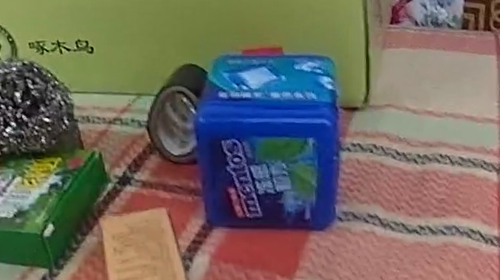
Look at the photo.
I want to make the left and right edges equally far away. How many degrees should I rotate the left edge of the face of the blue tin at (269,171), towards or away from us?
Turn it towards us by 4°.

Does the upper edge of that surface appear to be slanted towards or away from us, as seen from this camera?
Towards us.

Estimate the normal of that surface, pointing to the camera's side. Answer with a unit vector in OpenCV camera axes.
(-0.09, 0.53, -0.84)

